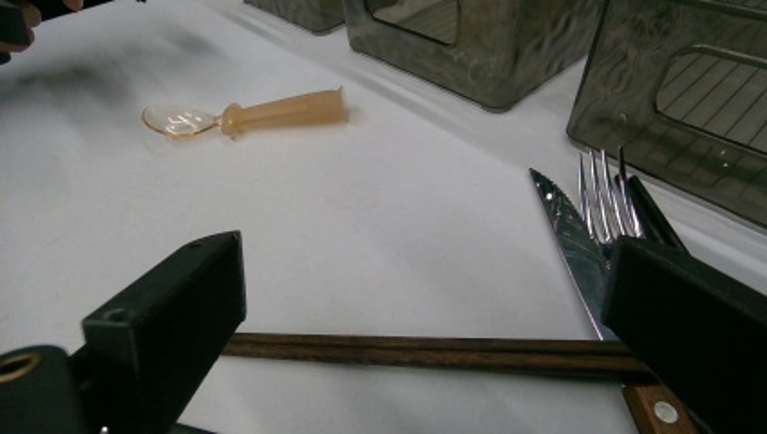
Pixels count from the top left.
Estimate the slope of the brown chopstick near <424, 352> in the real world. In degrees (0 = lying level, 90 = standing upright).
2°.
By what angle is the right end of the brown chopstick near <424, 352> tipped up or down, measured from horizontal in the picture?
Down by 3°.
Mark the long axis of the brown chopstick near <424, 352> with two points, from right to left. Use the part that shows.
<646, 361> and <224, 343>
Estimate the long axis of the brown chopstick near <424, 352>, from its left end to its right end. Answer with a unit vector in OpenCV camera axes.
x=0.98, y=-0.02, z=-0.18
